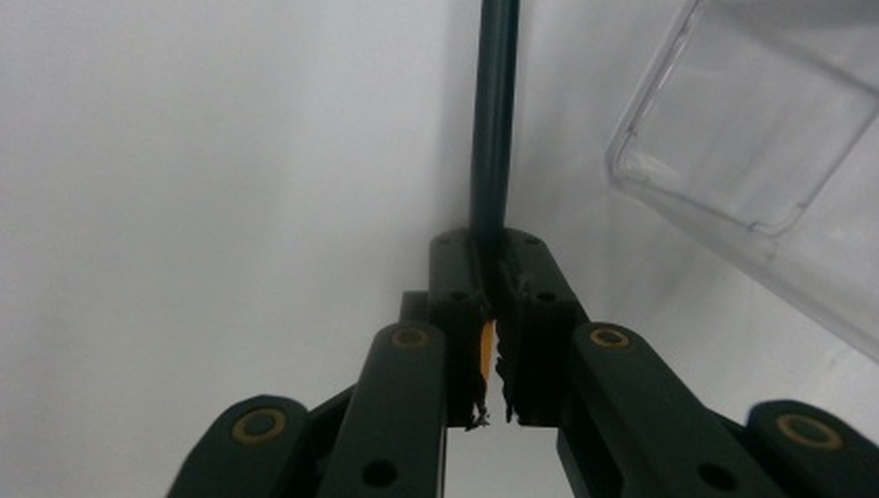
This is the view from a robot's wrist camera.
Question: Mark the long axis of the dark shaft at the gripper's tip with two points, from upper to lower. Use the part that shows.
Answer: x=502, y=0 and x=484, y=245

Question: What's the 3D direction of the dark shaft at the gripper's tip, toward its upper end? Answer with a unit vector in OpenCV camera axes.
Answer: (0.03, -0.92, -0.39)

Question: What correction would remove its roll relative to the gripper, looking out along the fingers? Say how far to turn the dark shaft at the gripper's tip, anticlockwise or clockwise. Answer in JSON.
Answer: {"turn": "anticlockwise", "degrees": 1}

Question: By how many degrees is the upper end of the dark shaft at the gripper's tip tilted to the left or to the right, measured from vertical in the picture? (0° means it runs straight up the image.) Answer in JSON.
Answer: {"direction": "right", "degrees": 4}

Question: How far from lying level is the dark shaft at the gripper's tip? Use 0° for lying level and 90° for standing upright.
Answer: 2 degrees

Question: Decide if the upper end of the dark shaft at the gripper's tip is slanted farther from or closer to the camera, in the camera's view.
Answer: Closer

